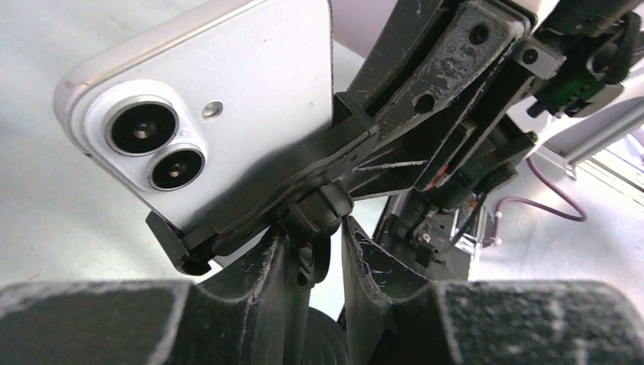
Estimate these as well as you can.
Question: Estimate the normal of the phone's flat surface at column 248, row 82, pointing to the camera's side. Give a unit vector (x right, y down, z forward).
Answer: [0.62, 0.64, -0.45]

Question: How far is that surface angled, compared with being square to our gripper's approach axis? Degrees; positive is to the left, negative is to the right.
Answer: -38

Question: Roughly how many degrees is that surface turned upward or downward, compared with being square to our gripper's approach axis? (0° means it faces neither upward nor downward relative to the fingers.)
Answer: 5° downward.

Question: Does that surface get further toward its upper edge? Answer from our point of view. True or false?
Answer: False.

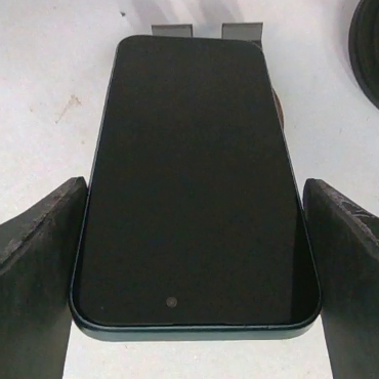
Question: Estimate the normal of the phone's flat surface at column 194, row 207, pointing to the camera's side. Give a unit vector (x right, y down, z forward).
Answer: [0.05, -0.63, -0.77]

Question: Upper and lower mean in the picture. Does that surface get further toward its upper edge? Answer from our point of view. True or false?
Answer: True.

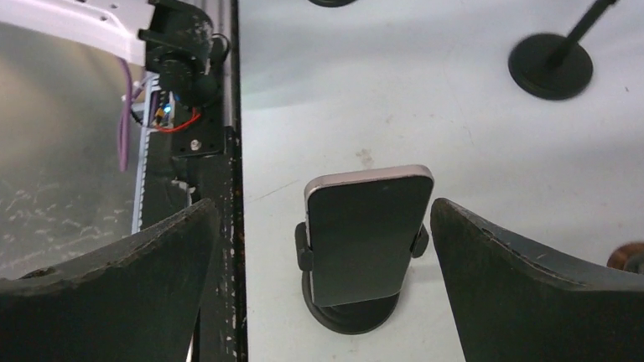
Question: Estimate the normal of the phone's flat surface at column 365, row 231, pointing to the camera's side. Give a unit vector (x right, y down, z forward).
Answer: [0.16, 0.72, -0.68]

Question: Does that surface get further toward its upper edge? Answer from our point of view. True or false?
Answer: False.

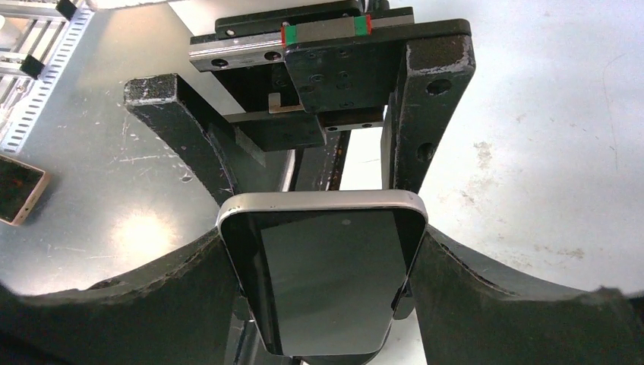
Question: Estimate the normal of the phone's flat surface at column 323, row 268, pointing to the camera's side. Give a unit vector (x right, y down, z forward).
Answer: [0.02, 0.65, -0.76]

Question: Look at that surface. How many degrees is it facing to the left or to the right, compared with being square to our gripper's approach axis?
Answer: 2° to the right.

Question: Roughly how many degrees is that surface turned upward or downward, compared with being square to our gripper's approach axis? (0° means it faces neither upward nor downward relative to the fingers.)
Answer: 10° upward.

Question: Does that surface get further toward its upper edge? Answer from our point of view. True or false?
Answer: False.

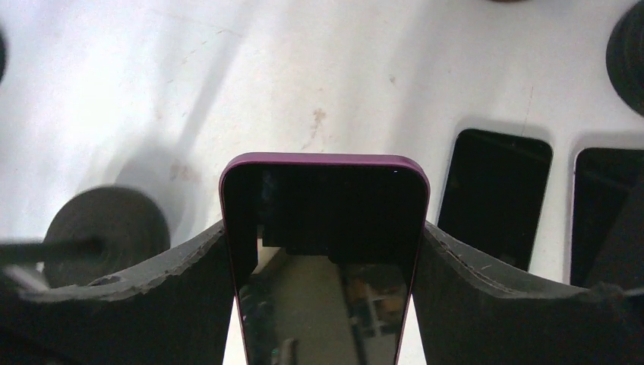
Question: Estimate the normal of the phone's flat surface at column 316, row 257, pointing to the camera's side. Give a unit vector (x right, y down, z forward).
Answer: [-0.04, 0.42, -0.91]

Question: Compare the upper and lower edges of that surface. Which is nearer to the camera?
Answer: The upper edge.

